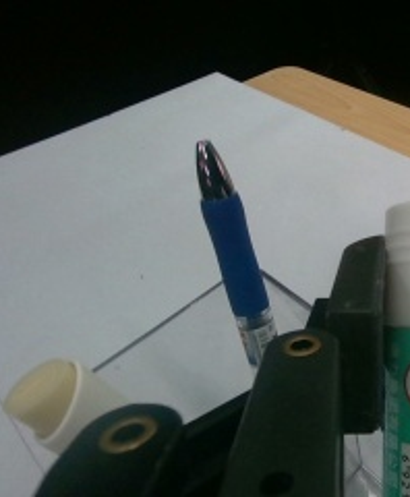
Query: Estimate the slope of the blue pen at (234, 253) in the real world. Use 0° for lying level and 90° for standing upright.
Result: 67°
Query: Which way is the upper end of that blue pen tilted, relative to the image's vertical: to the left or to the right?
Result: left
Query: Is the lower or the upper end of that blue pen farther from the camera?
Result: lower
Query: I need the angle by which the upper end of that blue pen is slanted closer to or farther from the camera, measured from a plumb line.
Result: 23° farther
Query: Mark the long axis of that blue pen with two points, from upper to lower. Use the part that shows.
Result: (200, 141) and (267, 361)
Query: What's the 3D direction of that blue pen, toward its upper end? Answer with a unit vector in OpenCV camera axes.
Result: (-0.28, -0.91, -0.29)
